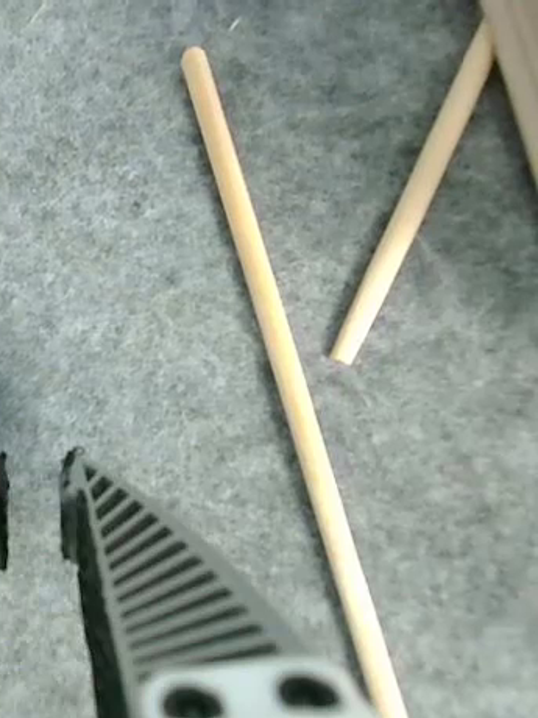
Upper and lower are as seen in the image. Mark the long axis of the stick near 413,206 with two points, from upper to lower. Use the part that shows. 495,25 and 339,361
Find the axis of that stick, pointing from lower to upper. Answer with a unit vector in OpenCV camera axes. x=0.40, y=-0.91, z=0.14
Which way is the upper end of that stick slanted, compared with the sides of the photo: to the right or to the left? Right
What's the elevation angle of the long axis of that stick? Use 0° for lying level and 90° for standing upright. 0°
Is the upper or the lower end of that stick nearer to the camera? Lower
